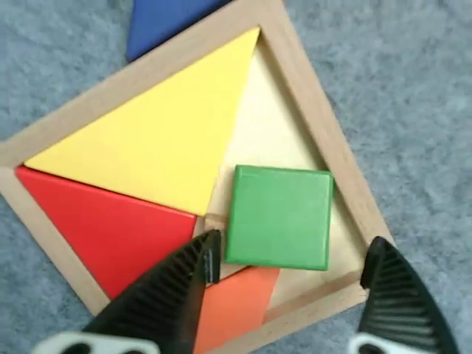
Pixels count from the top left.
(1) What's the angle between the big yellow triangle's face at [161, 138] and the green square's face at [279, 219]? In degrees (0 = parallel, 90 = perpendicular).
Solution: 7 deg
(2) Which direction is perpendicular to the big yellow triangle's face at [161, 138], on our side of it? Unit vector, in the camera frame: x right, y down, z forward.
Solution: x=-0.03, y=0.16, z=-0.99
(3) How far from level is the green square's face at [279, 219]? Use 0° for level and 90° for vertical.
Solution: 12 deg
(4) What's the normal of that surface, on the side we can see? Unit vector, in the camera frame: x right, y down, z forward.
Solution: x=-0.06, y=0.03, z=-1.00
